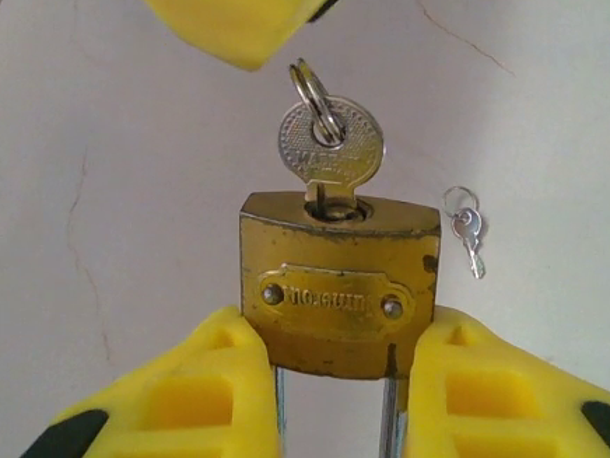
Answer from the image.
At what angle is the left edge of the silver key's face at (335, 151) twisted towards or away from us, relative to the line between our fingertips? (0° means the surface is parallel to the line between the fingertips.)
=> 8° away from us
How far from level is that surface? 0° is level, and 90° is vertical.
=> 30°
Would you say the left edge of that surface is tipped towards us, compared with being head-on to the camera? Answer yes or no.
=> no
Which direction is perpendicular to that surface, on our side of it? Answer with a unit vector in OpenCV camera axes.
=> (-0.21, 0.19, -0.96)
